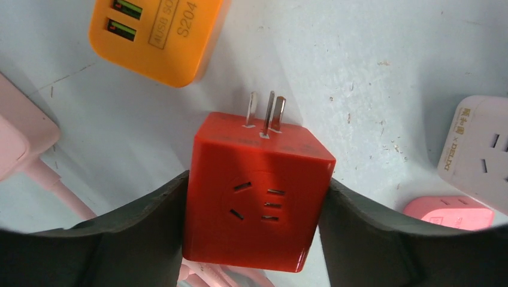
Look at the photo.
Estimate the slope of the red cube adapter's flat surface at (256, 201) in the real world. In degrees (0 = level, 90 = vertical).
0 deg.

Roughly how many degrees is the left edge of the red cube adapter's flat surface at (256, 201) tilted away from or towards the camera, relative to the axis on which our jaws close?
Towards by 3 deg.

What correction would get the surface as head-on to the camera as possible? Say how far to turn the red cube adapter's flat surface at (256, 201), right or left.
Turn it left by 3 deg.

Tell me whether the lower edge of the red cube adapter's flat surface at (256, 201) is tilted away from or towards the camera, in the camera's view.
Away.

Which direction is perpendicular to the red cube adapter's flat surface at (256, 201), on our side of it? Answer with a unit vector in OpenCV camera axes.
x=0.04, y=0.29, z=-0.95

